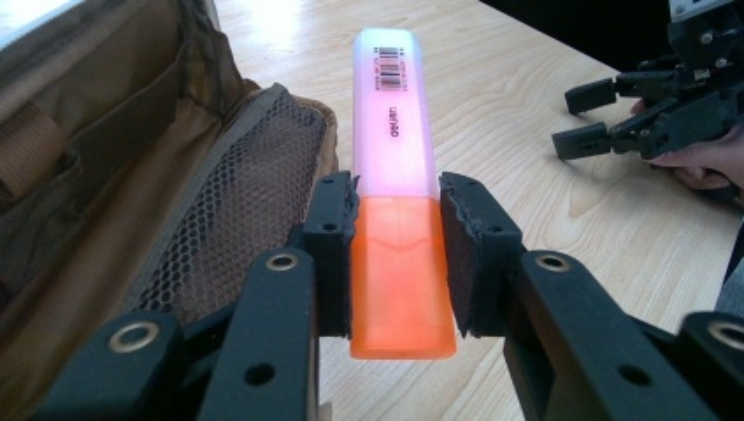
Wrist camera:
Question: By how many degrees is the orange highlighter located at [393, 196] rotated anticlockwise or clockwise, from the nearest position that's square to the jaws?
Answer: 5° anticlockwise

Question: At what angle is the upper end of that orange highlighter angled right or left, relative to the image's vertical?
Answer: 6° left

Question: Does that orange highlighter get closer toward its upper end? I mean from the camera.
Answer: no

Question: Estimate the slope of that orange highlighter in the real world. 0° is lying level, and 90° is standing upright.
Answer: 14°

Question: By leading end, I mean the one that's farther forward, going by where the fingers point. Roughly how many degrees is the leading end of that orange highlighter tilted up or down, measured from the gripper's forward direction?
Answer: 47° up

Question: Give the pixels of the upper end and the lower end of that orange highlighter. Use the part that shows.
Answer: [376, 28] and [409, 360]

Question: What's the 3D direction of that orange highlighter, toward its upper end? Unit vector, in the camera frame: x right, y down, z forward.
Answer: (-0.06, -0.90, 0.43)

